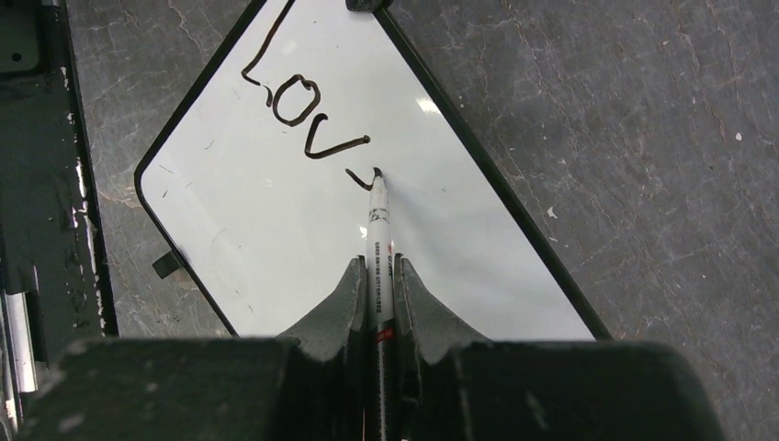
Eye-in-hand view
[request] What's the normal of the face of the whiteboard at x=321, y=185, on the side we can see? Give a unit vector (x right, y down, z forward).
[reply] x=-0.43, y=0.29, z=-0.85
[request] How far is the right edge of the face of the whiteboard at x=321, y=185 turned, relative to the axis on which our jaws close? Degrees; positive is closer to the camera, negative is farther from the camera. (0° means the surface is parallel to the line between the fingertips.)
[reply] 26
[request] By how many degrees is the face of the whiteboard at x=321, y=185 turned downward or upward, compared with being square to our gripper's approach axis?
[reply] Up by 32 degrees.
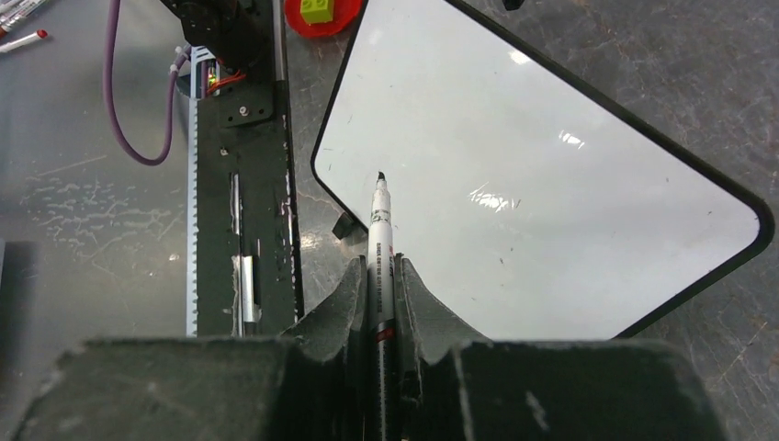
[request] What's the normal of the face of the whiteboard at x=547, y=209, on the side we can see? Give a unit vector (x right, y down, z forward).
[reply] x=-0.61, y=0.33, z=-0.72
